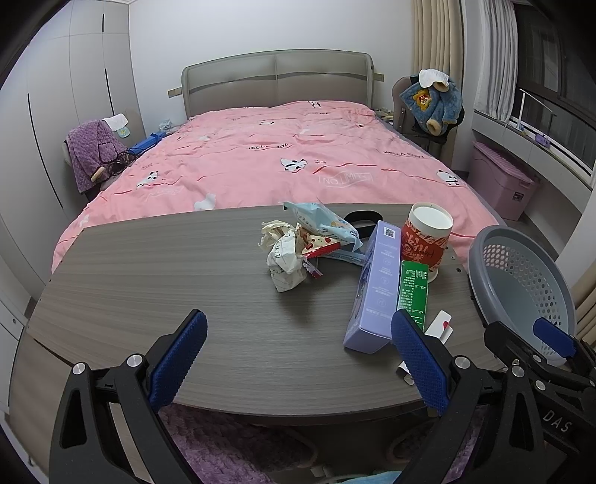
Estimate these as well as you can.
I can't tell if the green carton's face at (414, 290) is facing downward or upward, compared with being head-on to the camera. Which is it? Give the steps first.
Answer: Normal (right, down, forward): x=-0.20, y=-0.69, z=-0.70
Result: Up.
